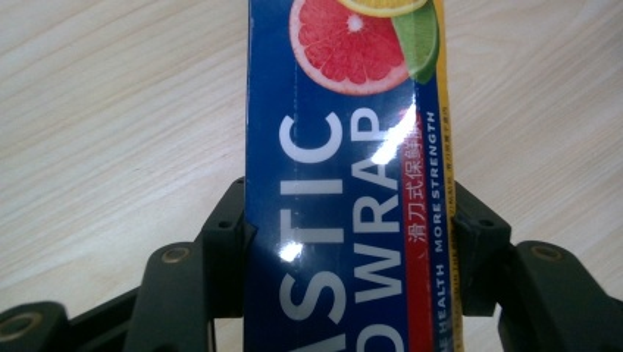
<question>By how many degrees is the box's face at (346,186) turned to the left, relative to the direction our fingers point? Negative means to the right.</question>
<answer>1</answer>
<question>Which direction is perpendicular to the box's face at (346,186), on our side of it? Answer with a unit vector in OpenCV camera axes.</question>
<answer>[-0.01, -0.15, -0.99]</answer>
